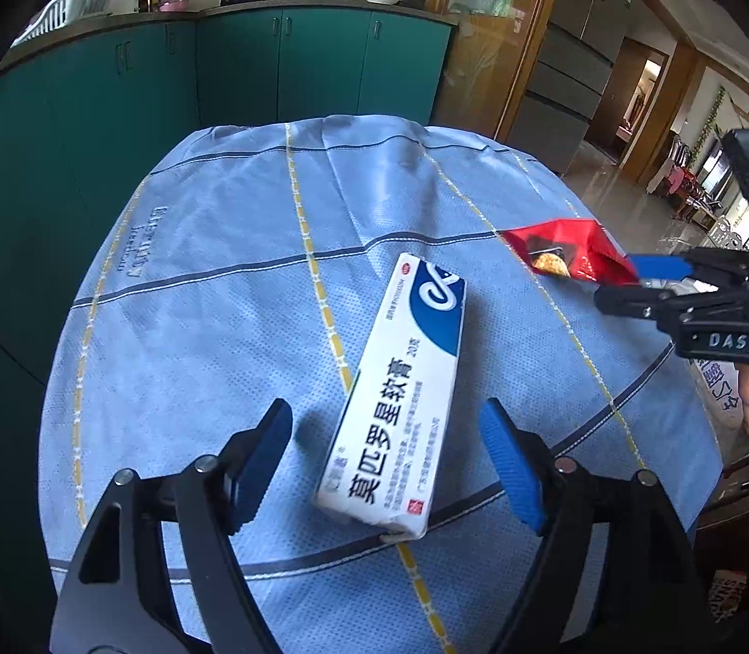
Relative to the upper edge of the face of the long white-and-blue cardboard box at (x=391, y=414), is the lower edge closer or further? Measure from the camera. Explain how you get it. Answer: Normal (right, down, forward): (0.15, -0.58, -0.80)
Result: Closer.
